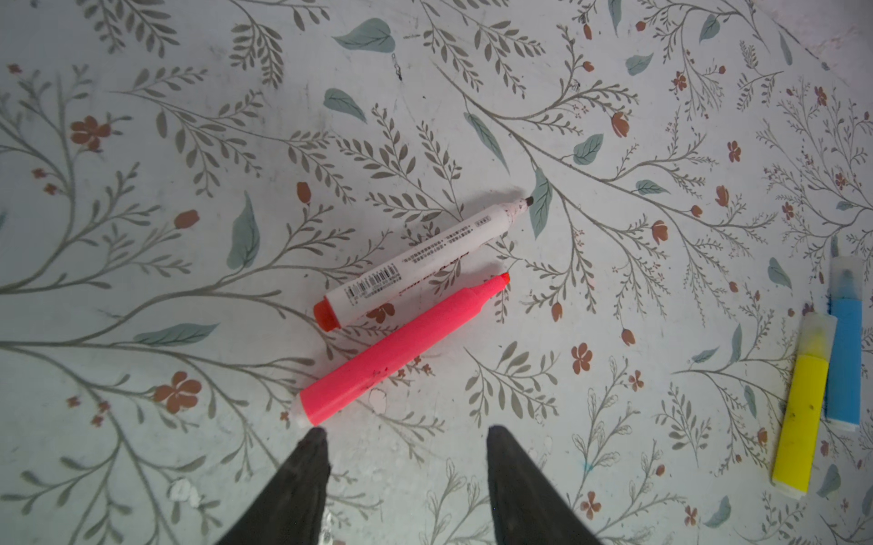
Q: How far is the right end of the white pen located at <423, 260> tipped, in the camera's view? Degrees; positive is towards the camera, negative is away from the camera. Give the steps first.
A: Ends: right <533, 200>; left <316, 319>
Axis, left to right (right, down, forward): x=0.82, y=-0.44, z=0.36
Result: -23
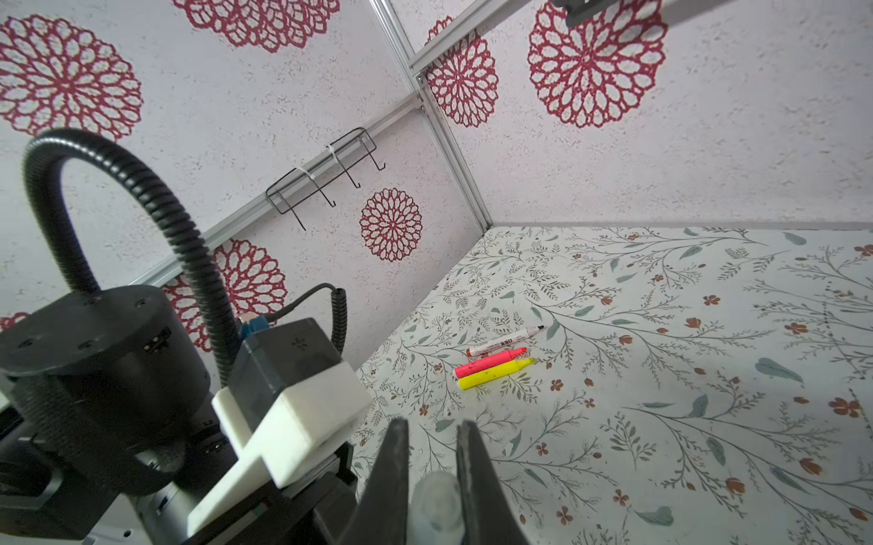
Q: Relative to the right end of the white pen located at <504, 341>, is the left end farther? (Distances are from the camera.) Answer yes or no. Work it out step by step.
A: Ends: left <467, 355>; right <543, 326>
Axis, right to left (right, down, forward): x=-0.88, y=0.39, z=0.28
Result: yes
